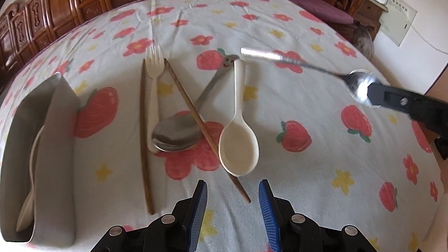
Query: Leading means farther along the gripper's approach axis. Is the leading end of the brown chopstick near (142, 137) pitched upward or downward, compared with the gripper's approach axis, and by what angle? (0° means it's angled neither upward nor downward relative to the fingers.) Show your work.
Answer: Ends: upper (145, 59); lower (152, 214)
Axis, lower to upper (right, down, forward): (-0.27, -0.80, 0.53)
Fingers: (0.04, -0.19, 0.98)
Result: up by 46 deg
